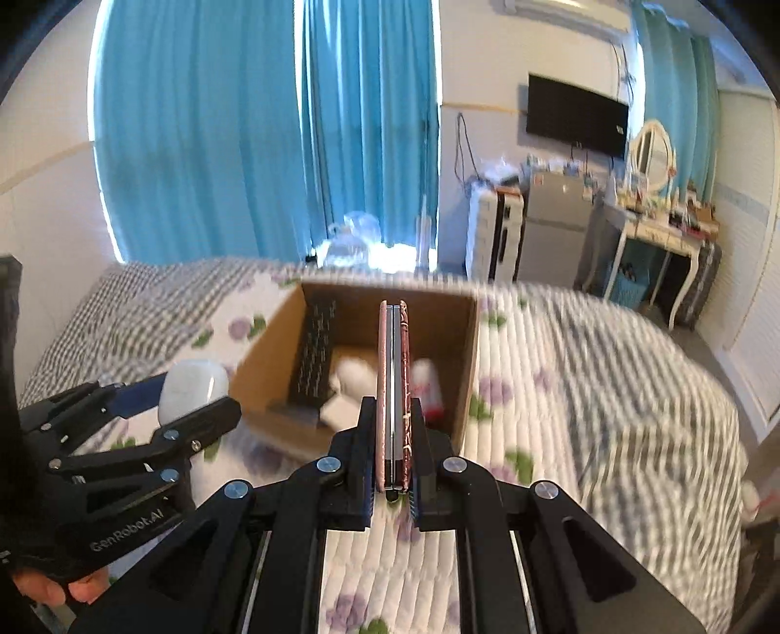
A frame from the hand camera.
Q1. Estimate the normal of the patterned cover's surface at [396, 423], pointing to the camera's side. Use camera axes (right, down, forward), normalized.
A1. [0.00, -0.57, -0.82]

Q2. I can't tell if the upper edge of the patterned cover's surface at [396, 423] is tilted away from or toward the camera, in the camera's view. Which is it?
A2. Away from the camera.

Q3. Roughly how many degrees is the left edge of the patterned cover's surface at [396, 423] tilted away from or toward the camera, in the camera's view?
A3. 1 degree toward the camera.

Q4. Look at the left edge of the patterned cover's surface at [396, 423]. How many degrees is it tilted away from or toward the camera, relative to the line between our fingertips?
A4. 0 degrees.

